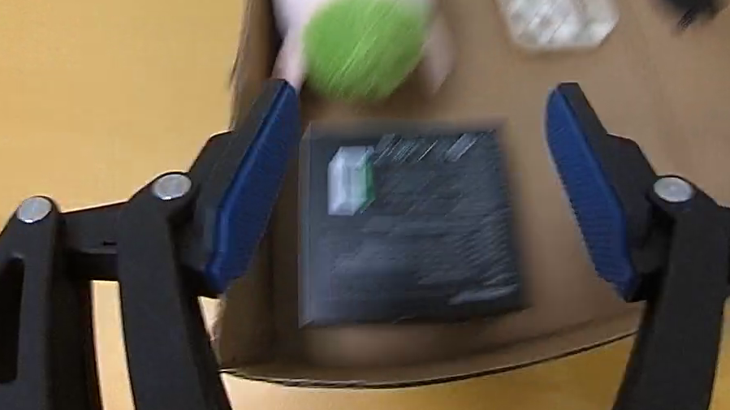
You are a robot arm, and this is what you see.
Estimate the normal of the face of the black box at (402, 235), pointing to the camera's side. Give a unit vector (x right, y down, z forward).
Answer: (-0.07, -0.22, -0.97)
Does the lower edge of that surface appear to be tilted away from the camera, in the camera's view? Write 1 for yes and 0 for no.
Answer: 0
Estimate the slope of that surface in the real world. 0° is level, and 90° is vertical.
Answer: 4 degrees
